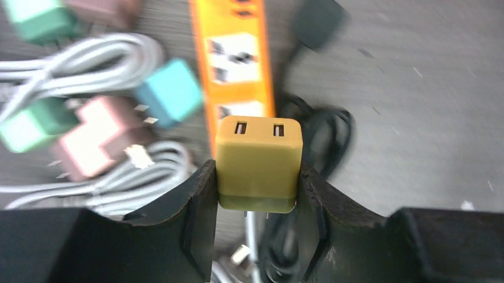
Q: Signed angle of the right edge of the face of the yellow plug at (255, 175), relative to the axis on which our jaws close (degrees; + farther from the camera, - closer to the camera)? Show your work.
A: Normal (right, down, forward): x=-0.08, y=0.45, z=-0.89
Line between the fingertips: x=1.00, y=0.00, z=-0.03
Result: -3
